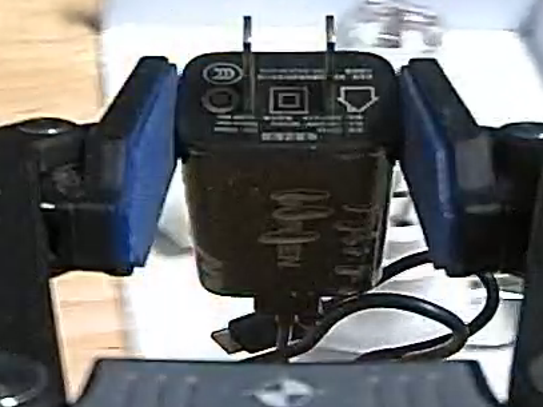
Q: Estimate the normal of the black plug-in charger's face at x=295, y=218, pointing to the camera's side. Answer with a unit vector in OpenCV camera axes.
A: x=-0.04, y=0.71, z=-0.71
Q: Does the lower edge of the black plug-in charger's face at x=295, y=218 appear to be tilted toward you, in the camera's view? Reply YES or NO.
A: NO
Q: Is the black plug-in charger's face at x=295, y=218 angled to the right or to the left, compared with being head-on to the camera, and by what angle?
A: Left by 1°
